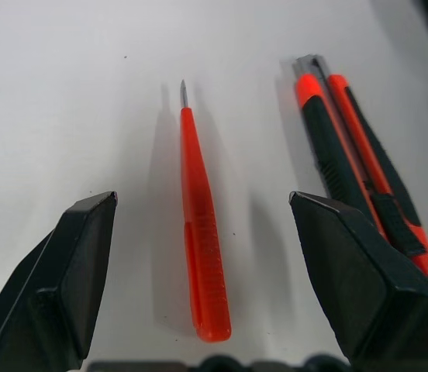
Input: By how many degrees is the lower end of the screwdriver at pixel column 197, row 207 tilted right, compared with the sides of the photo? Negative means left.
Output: 7
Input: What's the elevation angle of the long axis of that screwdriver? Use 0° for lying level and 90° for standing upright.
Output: 3°.
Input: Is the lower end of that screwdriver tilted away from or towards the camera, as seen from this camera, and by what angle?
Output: Towards the camera by 28°.
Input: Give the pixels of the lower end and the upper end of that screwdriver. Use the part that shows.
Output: column 213, row 341 and column 182, row 80
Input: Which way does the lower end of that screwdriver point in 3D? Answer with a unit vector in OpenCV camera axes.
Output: x=0.13, y=0.88, z=-0.45
